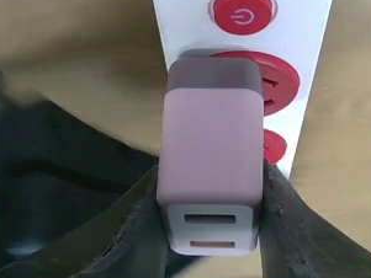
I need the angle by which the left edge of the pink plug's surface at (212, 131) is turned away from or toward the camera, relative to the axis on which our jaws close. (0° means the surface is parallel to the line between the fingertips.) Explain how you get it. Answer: Normal (right, down, forward): [-0.14, -0.43, -0.89]
Line between the fingertips: [0.99, -0.01, -0.10]
Result: 2 deg away.
